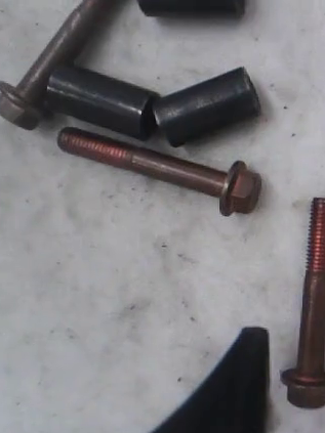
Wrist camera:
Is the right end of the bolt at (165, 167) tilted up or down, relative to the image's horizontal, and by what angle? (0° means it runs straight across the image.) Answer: Down by 17 deg
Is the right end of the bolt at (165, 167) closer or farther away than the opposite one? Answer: Closer
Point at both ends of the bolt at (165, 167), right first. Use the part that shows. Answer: (258, 197) and (59, 134)
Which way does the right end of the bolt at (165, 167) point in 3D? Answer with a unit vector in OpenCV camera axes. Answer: (0.88, 0.29, -0.38)
